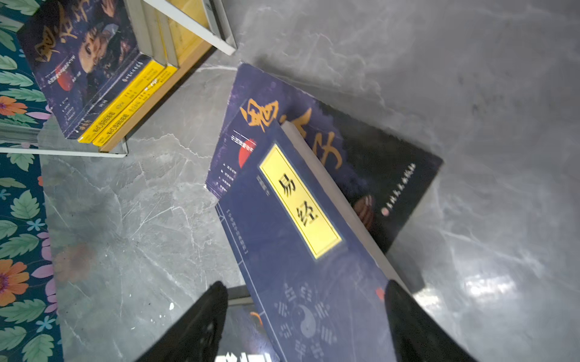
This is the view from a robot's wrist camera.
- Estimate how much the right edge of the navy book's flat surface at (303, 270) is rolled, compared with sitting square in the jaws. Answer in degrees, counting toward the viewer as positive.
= 34
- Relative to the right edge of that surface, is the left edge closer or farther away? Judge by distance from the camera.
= Farther away.
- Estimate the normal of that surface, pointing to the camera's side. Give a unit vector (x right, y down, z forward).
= x=-0.59, y=0.03, z=-0.80
